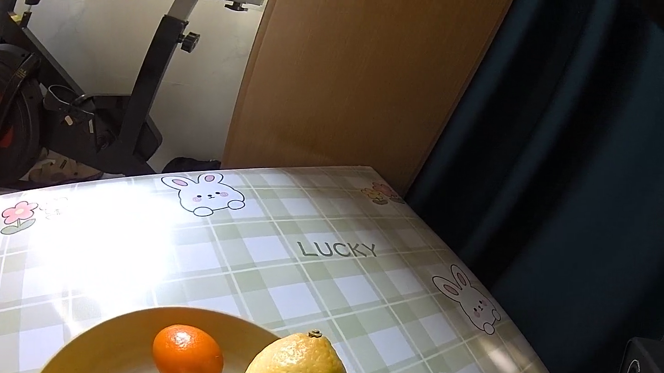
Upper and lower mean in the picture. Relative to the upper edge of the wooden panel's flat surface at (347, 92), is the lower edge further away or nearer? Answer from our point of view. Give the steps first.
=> Normal (right, down, forward): [0.07, 0.50, -0.86]
Result: Further away.
